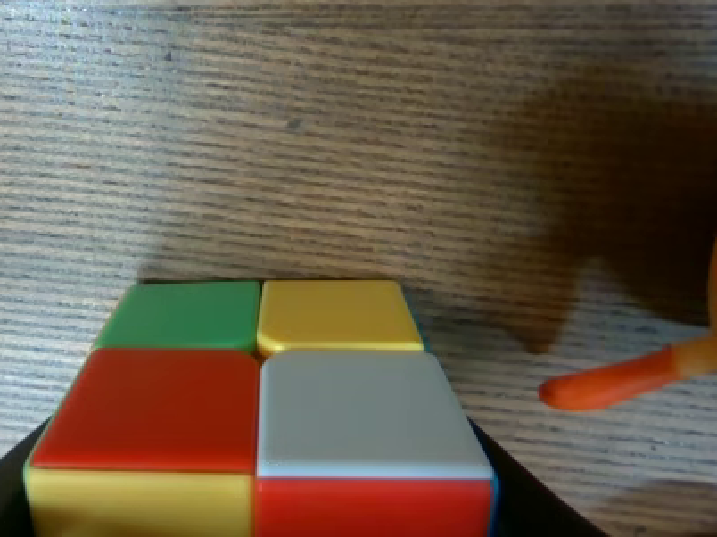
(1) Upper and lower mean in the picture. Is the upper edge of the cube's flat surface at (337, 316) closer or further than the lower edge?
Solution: further
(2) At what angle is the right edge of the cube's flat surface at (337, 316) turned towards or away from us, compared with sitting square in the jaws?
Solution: towards by 1 degree
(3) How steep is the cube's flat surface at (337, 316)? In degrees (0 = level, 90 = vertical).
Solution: 88 degrees
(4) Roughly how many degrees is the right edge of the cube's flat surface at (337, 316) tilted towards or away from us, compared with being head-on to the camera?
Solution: away by 4 degrees
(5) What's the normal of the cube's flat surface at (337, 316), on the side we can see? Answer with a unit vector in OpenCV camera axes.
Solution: [0.04, -0.94, -0.33]
